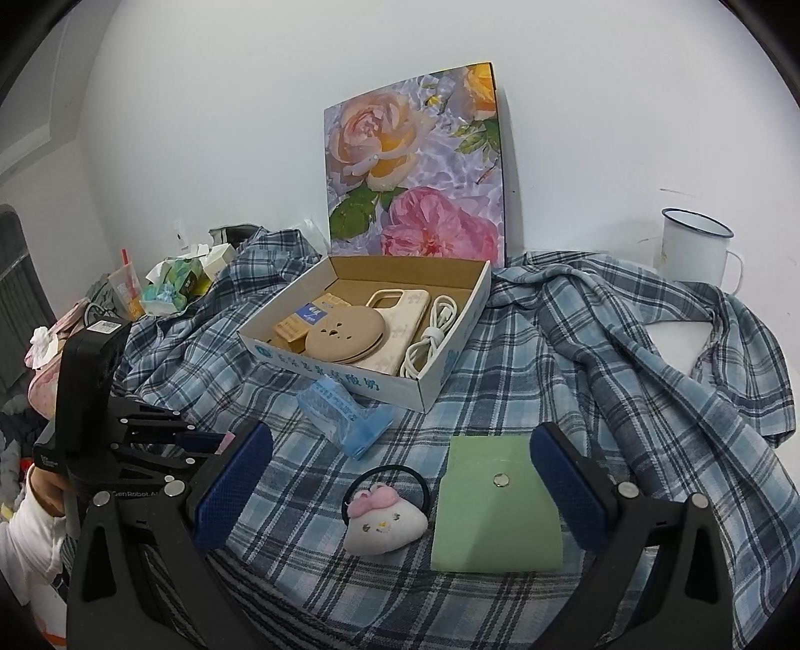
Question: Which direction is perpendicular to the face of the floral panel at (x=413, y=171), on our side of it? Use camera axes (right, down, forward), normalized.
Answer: (-0.54, 0.29, -0.79)

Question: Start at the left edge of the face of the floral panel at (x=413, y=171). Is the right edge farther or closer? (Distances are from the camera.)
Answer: Closer.

